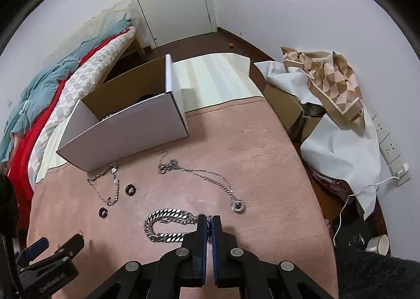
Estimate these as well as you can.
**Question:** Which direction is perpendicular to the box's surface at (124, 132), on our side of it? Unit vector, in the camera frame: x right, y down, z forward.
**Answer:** x=0.21, y=0.79, z=-0.57

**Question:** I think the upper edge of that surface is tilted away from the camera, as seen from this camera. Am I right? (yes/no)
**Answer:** no

